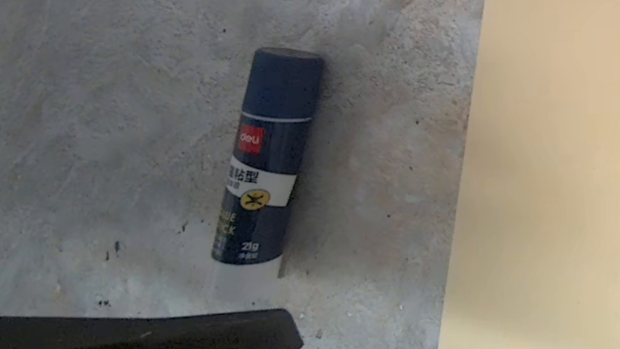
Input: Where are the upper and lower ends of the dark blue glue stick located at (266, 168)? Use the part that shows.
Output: (296, 50) and (232, 300)
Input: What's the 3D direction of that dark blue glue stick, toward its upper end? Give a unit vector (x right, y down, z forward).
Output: (0.16, -0.95, -0.27)
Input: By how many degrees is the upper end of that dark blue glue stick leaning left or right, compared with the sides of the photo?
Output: Right by 14 degrees
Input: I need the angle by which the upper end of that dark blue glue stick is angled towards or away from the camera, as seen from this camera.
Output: Towards by 16 degrees
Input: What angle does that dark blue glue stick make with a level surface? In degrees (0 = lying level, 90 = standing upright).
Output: 2 degrees
